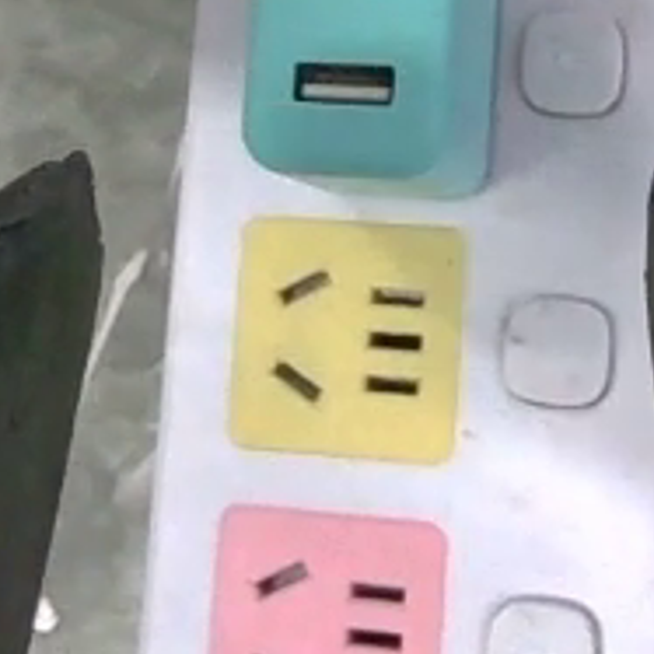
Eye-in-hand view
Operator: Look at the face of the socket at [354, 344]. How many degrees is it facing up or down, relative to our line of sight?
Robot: 2° down
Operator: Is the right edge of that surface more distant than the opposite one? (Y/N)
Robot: N
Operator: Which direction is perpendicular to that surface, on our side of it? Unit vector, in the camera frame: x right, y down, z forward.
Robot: x=-0.24, y=0.02, z=-0.97
